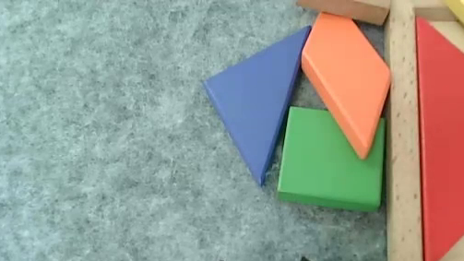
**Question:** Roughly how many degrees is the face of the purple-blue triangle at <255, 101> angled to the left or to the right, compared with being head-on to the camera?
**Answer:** To the left by 4 degrees

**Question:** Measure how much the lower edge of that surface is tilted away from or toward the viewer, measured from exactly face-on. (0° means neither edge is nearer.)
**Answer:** Toward the viewer by 27 degrees

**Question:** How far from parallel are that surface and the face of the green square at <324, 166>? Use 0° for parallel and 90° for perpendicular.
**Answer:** 4 degrees

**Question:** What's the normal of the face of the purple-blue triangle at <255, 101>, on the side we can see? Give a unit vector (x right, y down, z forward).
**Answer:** x=-0.12, y=-0.40, z=-0.91

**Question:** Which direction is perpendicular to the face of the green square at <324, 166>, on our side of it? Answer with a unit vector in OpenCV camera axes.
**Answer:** x=-0.07, y=-0.45, z=-0.89

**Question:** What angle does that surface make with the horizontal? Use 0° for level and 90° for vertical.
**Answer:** 4 degrees

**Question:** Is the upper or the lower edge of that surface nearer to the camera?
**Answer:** The lower edge

